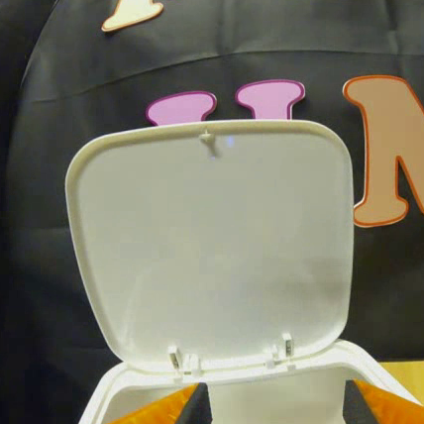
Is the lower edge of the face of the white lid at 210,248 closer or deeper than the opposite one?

Deeper

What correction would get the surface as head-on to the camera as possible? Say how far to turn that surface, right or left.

Turn it left by 1°

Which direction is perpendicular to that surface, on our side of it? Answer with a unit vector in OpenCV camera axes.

[0.03, 0.14, -0.99]

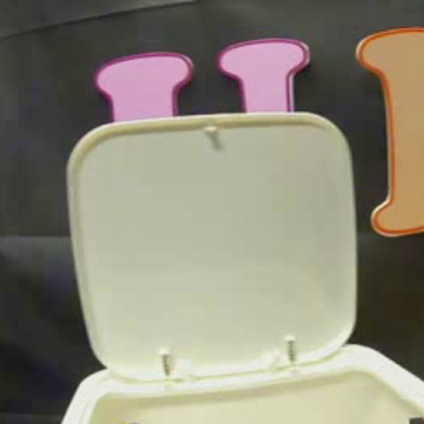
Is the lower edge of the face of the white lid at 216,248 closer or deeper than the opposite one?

Deeper

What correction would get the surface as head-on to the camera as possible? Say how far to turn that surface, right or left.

Turn it left by 8°

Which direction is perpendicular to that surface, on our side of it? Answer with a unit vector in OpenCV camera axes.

[0.12, 0.12, -0.99]

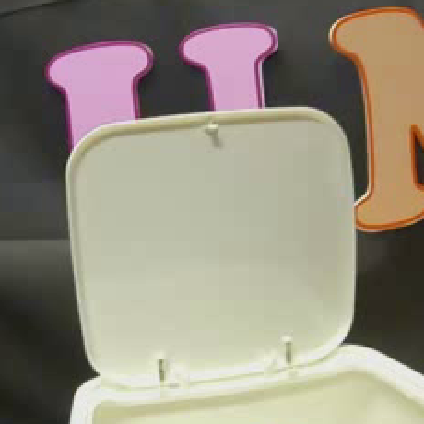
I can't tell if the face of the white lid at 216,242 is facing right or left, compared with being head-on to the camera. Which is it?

Right

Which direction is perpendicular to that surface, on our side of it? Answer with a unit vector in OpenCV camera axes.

[0.23, 0.12, -0.97]

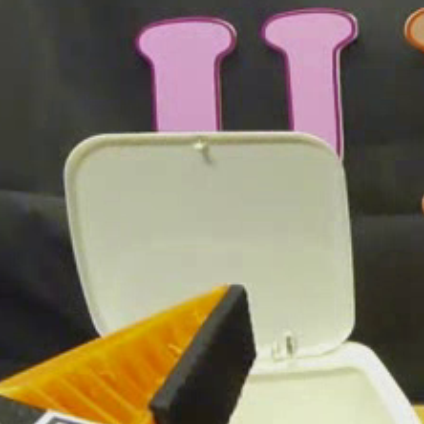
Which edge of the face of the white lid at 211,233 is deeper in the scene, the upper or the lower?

Lower

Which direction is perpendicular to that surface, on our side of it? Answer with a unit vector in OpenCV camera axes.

[-0.05, 0.24, -0.97]

